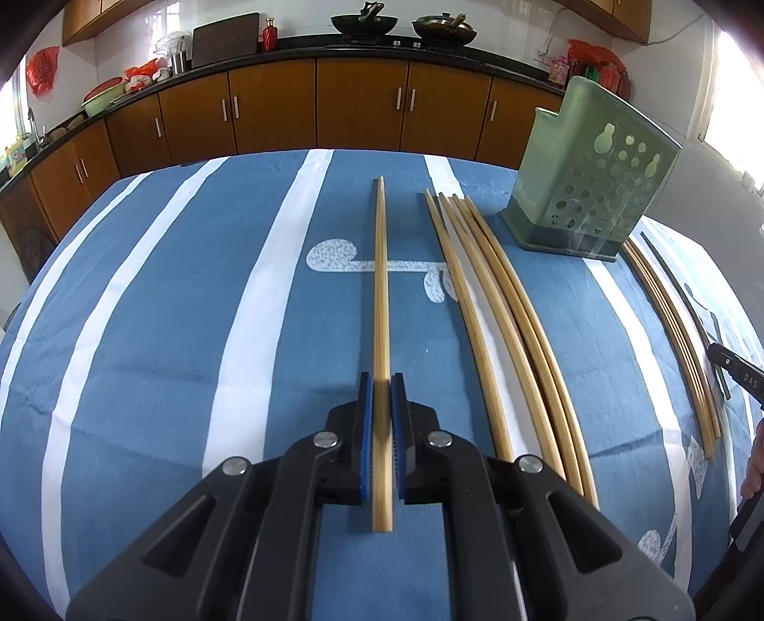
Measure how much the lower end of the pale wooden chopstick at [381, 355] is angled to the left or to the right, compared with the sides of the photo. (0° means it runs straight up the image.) 0 deg
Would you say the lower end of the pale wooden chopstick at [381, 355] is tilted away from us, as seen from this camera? no
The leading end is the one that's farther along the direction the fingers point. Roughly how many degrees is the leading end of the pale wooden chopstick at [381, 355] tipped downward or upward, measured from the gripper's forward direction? up by 35 deg
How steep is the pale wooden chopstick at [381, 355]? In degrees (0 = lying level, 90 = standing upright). 1 deg
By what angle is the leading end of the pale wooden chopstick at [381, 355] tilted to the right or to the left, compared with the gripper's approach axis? 0 deg
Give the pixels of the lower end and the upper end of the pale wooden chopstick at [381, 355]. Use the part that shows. [382, 532] and [380, 176]
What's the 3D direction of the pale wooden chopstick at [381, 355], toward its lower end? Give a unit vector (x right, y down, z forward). x=0.01, y=0.77, z=-0.64
